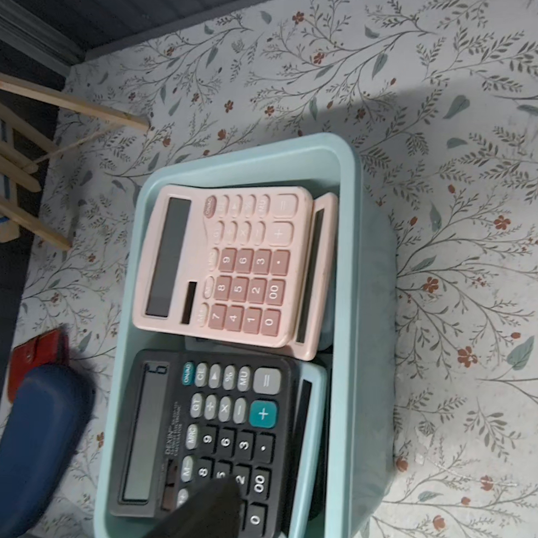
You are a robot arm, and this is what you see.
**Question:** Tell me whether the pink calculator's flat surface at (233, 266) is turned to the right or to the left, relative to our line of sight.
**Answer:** Left.

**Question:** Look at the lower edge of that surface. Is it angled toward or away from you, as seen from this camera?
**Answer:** Toward.

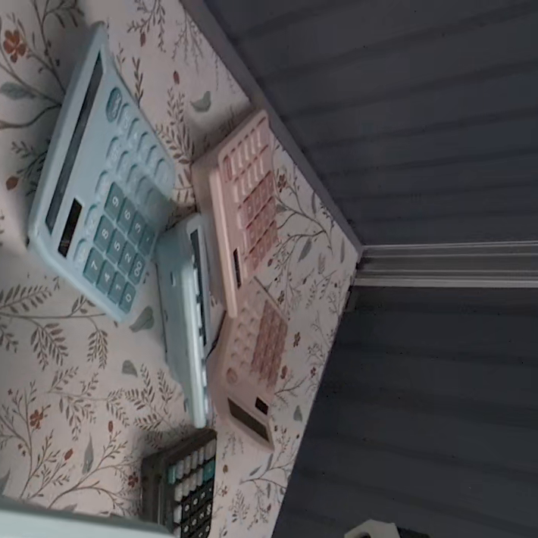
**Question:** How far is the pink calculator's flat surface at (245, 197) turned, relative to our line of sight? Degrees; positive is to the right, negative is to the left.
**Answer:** 67

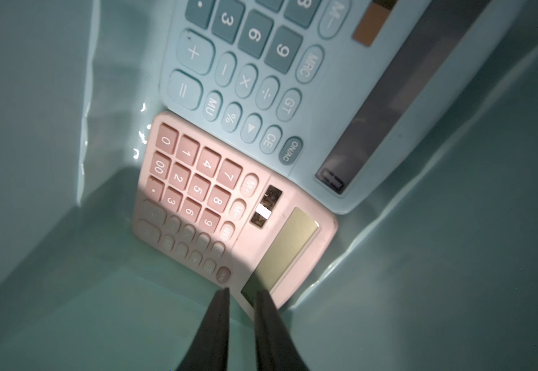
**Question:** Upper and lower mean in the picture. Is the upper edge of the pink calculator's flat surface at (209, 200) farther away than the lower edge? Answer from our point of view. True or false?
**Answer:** False.

